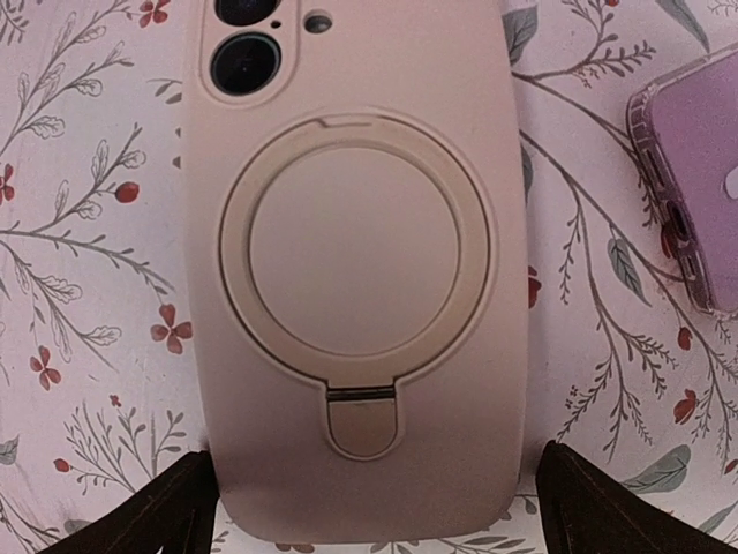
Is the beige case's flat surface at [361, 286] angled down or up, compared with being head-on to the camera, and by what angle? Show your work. Normal (right, down, forward): x=0.01, y=0.07, z=-1.00
Result: 6° down
